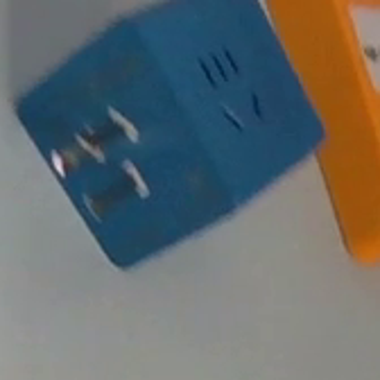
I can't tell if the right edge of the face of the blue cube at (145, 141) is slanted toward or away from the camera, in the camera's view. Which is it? toward the camera
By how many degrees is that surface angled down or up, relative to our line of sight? 24 degrees down
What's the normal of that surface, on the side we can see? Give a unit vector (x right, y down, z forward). [-0.50, 0.37, -0.78]
